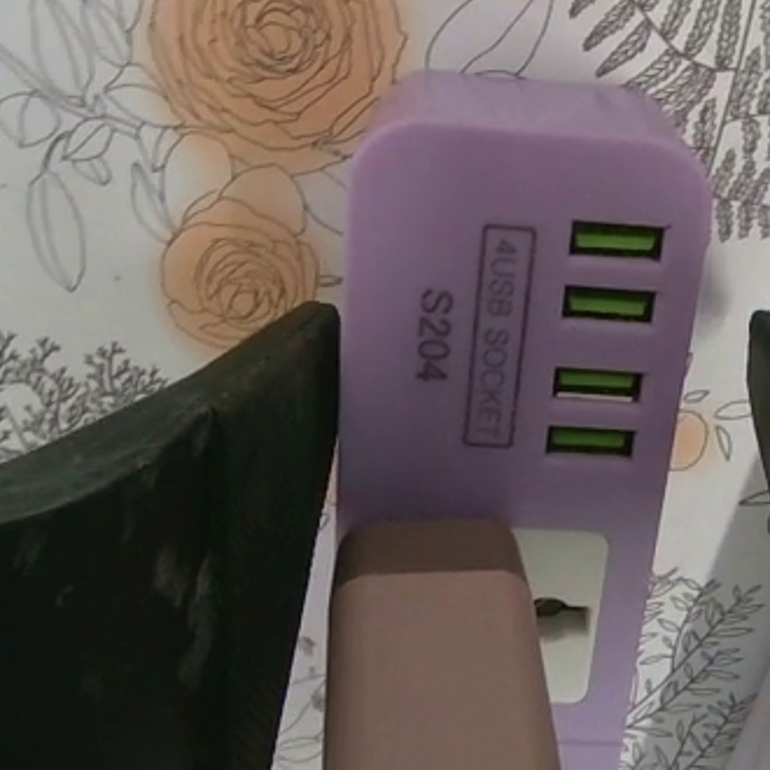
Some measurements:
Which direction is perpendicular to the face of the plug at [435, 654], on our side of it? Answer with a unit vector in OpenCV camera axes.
[-0.04, -0.79, -0.61]
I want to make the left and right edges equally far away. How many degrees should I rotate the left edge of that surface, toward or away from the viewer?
turn it 1° toward the viewer
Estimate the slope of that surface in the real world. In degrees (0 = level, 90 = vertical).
81°
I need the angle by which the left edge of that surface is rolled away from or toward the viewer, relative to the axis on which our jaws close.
3° toward
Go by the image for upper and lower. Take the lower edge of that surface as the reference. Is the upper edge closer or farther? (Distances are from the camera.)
farther
